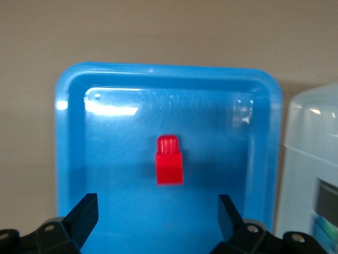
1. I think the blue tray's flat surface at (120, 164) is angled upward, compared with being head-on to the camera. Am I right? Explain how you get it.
Normal (right, down, forward): x=0.05, y=0.08, z=-1.00
Result: No.
